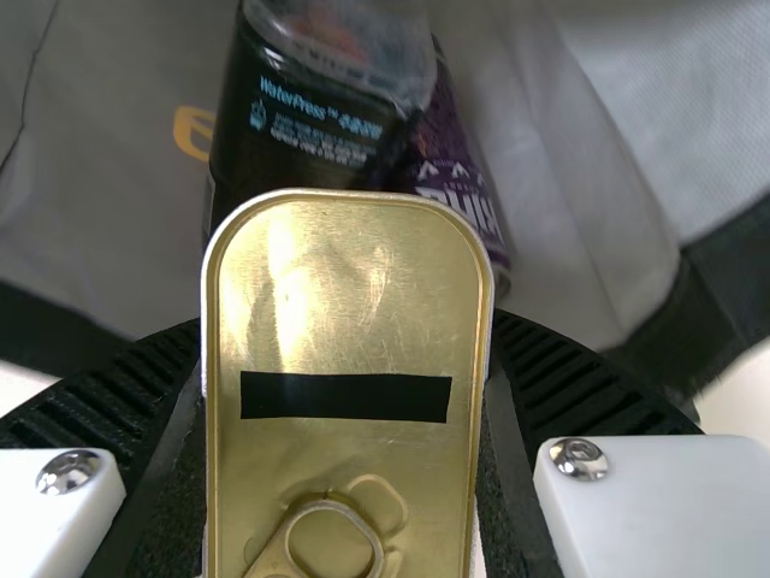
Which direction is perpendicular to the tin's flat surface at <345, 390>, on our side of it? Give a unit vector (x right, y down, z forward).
(0.04, 0.06, -1.00)

